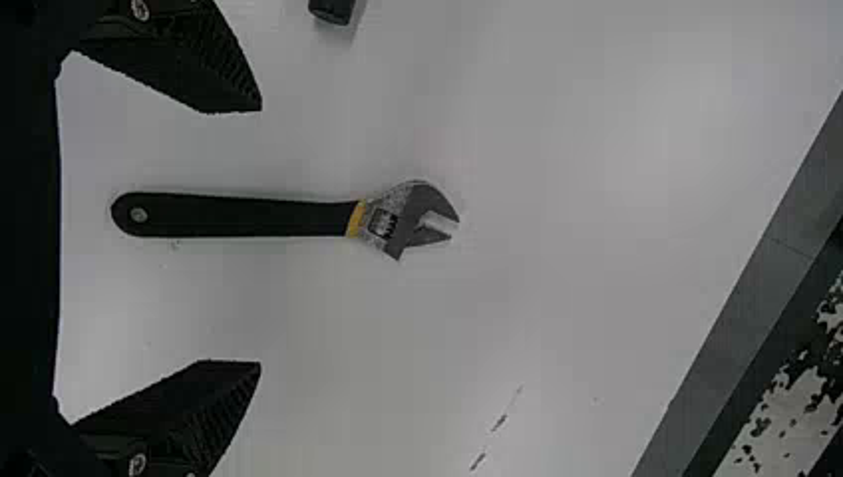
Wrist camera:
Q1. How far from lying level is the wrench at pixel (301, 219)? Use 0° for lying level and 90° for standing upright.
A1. 2°

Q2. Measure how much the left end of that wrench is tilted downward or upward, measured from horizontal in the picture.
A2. upward by 1°

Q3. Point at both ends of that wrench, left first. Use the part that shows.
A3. (112, 217) and (458, 220)

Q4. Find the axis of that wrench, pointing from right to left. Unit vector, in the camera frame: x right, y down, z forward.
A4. [-0.99, 0.00, -0.15]

